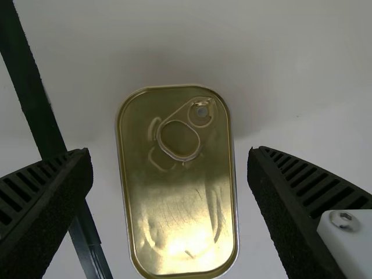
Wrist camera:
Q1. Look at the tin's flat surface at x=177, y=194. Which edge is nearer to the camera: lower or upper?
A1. the upper edge

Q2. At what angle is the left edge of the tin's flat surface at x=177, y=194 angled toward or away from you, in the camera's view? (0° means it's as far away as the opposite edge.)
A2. 4° away from me

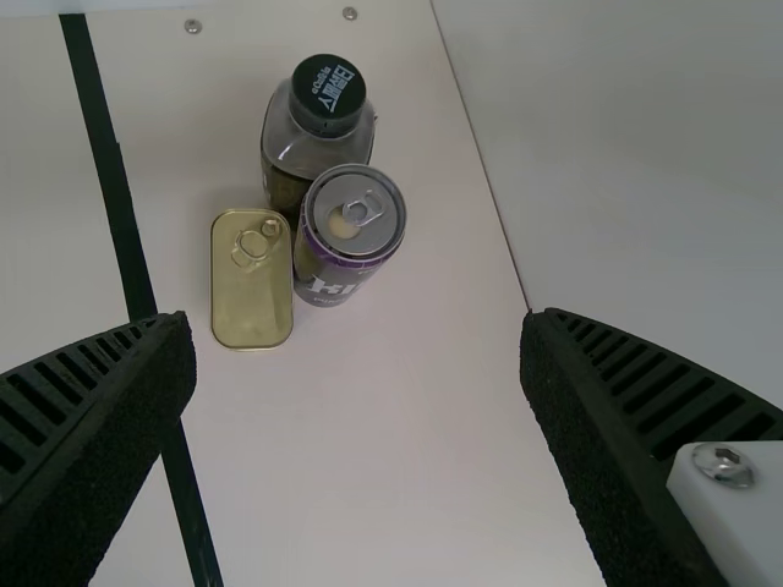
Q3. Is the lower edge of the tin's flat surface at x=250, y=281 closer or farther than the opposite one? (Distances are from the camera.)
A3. closer

